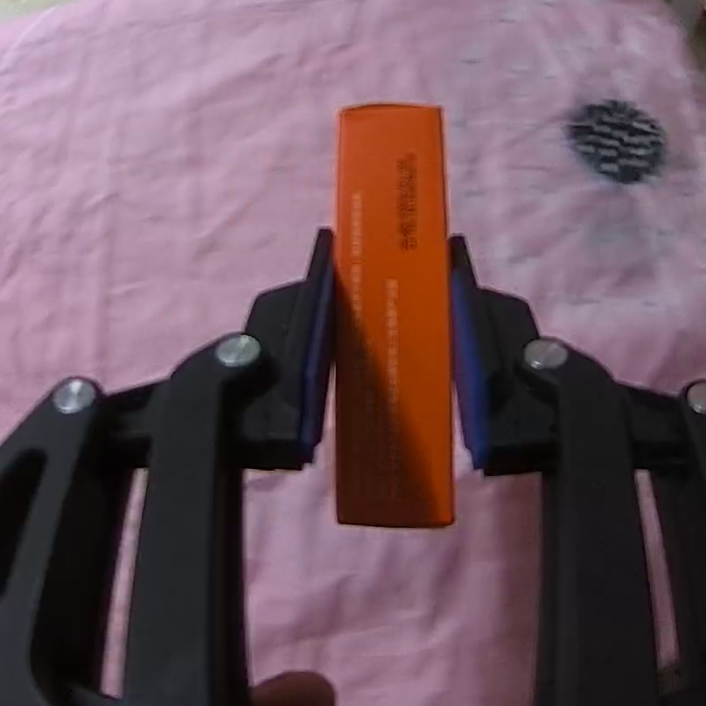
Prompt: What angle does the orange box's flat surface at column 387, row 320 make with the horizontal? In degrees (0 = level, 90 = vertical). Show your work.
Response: Normal (right, down, forward): x=-0.07, y=-0.02, z=-1.00
Up: x=-0.01, y=-0.18, z=-0.98
Result: 10 deg.

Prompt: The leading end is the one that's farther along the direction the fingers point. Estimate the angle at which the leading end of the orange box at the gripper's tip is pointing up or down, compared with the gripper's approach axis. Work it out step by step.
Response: Ends: upper column 397, row 105; lower column 391, row 527
Axis, lower to upper (right, down, forward): x=0.03, y=-1.00, z=0.03
Fingers: x=0.05, y=-0.64, z=0.77
Result: 49 deg up.

